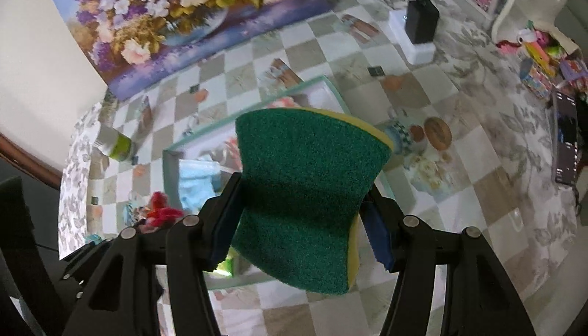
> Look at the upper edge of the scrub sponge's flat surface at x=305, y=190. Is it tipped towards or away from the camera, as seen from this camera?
Towards.
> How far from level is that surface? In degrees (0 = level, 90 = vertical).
34 deg.
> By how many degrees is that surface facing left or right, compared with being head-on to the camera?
17 deg left.
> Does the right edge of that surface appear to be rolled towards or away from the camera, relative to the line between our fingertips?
Towards.
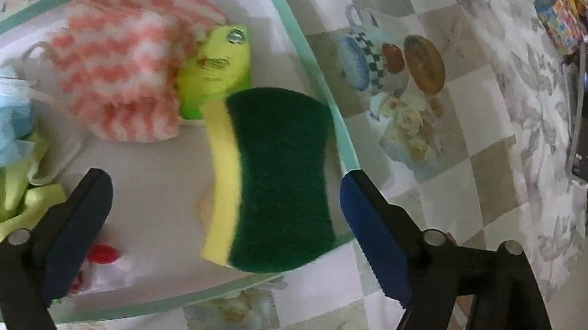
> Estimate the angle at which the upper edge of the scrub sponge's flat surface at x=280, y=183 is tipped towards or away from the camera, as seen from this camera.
0 deg.
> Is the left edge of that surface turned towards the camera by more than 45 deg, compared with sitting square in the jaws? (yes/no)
No.
